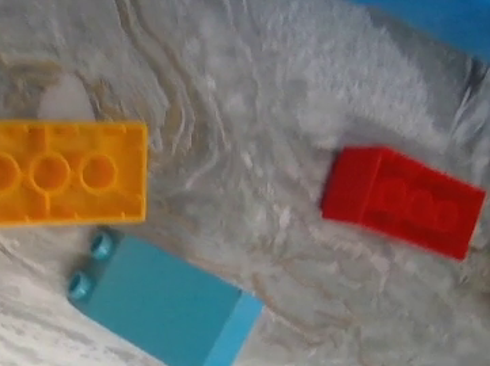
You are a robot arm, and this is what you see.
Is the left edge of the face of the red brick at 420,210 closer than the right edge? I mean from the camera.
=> yes
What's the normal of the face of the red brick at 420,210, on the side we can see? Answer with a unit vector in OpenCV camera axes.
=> x=0.58, y=0.03, z=-0.81
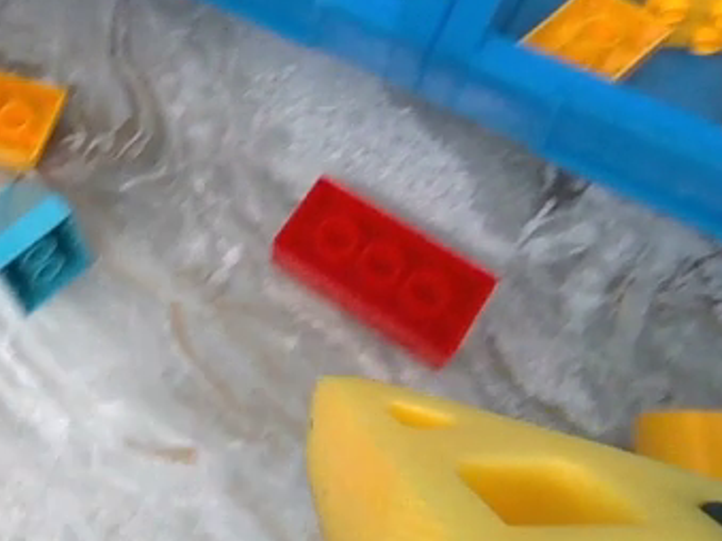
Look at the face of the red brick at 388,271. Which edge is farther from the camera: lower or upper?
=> the upper edge
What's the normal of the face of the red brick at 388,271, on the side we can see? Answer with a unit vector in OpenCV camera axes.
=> x=0.08, y=-0.33, z=-0.94
